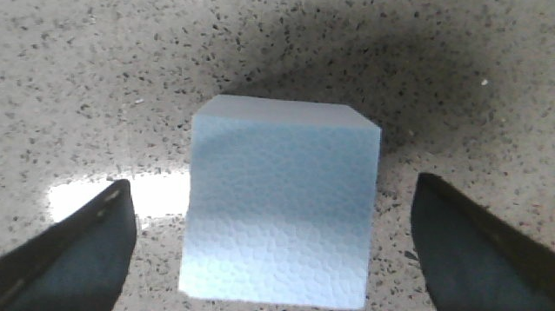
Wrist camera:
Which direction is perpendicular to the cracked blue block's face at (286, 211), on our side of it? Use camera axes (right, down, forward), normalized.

(0.03, 0.21, -0.98)

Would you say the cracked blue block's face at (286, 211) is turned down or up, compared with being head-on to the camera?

Down.

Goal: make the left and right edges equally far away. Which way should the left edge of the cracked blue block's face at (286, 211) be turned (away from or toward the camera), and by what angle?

Turn it 3 deg away from the camera.

